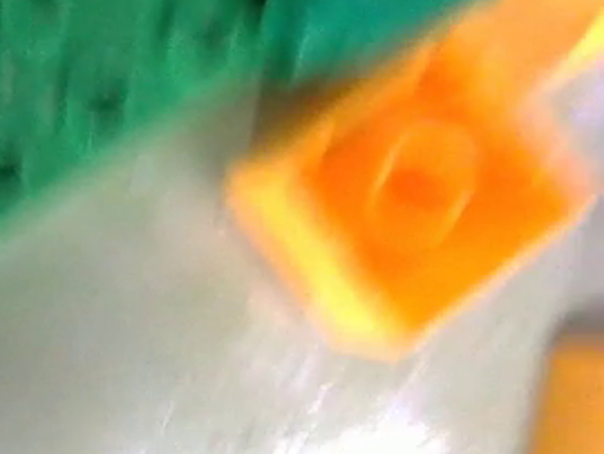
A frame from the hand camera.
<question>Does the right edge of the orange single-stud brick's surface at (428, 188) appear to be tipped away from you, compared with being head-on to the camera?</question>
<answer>yes</answer>
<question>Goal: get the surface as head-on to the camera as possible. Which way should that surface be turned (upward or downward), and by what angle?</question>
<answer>turn it 7 deg downward</answer>
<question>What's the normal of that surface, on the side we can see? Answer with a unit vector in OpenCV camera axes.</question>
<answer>(0.43, -0.08, -0.90)</answer>
